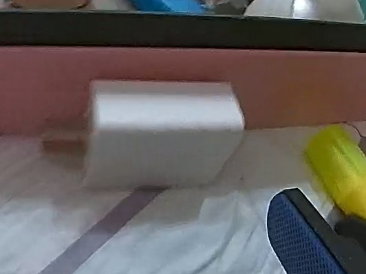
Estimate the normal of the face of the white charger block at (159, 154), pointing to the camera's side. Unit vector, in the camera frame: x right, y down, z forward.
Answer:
(0.22, 0.78, -0.59)
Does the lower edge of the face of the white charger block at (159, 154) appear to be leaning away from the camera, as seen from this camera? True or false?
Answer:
true
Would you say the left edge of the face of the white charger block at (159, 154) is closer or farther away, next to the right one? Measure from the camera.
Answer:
closer
